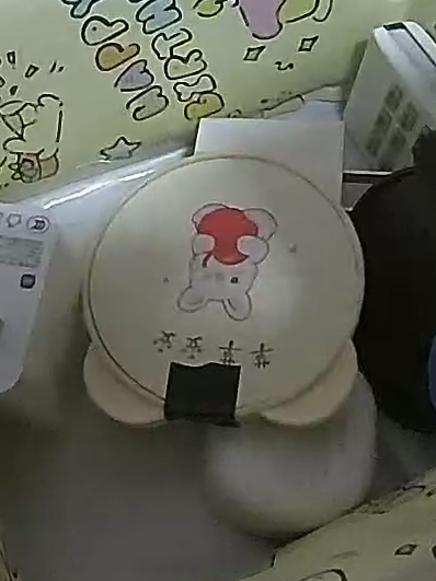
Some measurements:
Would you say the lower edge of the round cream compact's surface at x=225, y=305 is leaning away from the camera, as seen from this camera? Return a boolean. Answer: False
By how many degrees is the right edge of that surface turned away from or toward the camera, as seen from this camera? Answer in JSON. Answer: {"direction": "toward", "degrees": 6}
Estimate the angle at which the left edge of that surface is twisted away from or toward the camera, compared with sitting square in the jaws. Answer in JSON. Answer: {"direction": "away", "degrees": 10}
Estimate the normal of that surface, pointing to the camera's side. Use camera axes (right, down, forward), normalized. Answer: x=-0.10, y=-0.32, z=-0.94
